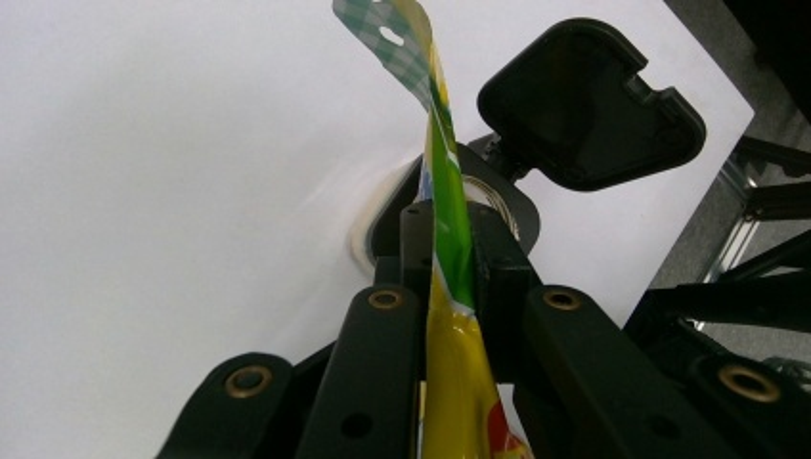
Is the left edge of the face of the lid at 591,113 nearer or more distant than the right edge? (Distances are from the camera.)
more distant
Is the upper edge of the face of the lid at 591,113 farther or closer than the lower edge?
closer
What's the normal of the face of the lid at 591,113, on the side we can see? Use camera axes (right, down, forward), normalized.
[-0.50, 0.79, -0.36]
